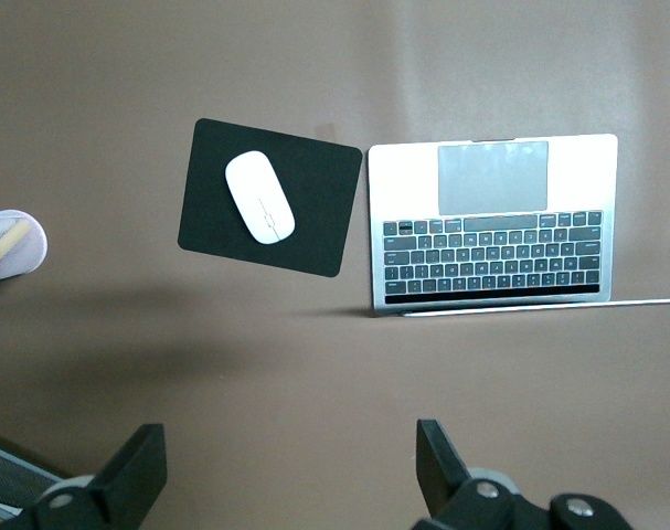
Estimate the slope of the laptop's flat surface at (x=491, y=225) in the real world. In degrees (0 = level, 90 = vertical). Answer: 0°
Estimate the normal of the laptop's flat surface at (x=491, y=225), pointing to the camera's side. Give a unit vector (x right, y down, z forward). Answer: x=0.03, y=0.13, z=-0.99
